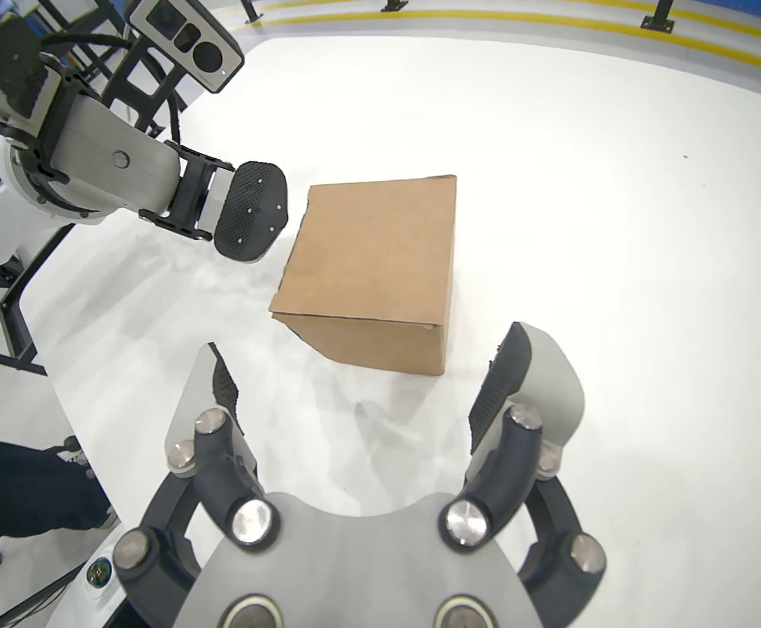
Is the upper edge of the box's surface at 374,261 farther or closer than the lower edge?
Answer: farther
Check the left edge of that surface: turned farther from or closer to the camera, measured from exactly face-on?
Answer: farther
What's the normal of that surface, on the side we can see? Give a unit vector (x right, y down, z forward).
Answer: [-0.22, -0.36, -0.91]
